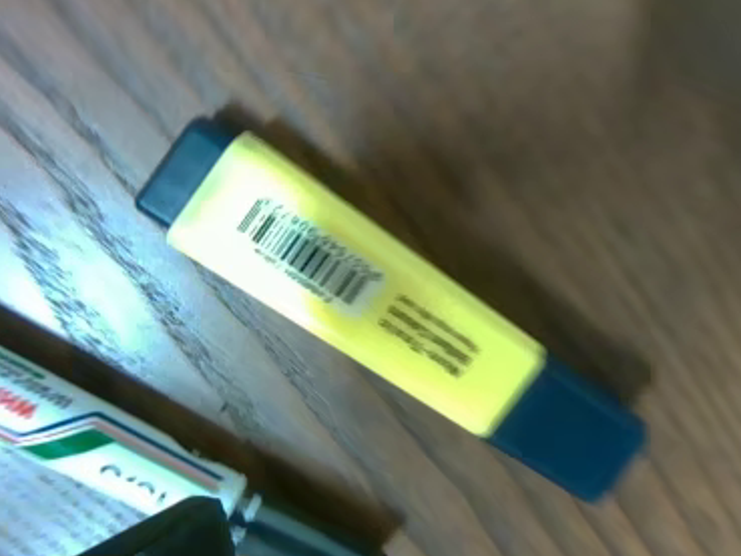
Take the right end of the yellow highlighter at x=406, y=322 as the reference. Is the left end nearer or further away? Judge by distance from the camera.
Nearer
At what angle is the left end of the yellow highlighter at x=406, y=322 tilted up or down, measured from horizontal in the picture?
34° up
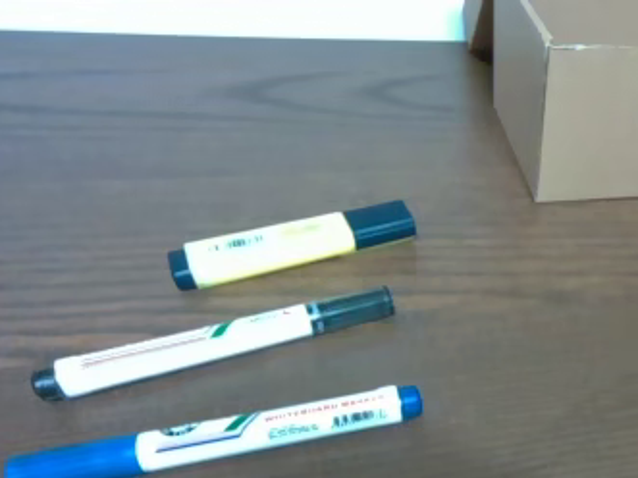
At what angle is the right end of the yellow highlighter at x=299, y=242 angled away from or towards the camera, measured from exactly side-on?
4° away
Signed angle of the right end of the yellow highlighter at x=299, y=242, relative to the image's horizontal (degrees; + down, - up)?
-13
